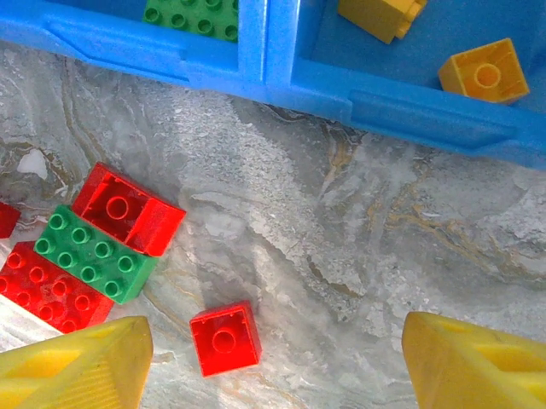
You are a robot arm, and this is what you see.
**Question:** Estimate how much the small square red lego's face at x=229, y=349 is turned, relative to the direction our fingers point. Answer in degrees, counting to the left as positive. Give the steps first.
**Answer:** Normal (right, down, forward): (-0.10, -0.19, -0.98)
Fingers: (0.00, -0.43, 0.91)
Result: 7

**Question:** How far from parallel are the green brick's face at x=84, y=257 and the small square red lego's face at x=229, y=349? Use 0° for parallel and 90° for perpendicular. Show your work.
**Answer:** Normal (right, down, forward): (-0.07, -0.05, -1.00)
Other normal: (-0.10, -0.19, -0.98)
Result: 8°.

